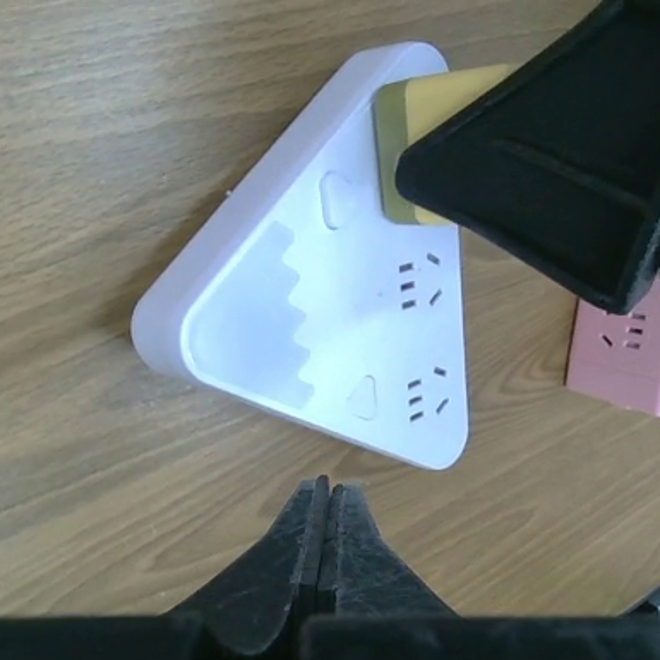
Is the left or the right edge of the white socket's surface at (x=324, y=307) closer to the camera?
left
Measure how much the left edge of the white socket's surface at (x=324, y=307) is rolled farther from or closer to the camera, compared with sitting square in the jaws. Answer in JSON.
{"direction": "closer", "degrees": 40}
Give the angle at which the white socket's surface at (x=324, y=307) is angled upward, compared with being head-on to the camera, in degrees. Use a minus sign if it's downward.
-7
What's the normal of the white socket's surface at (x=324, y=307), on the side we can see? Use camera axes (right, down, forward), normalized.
(0.61, 0.12, -0.78)
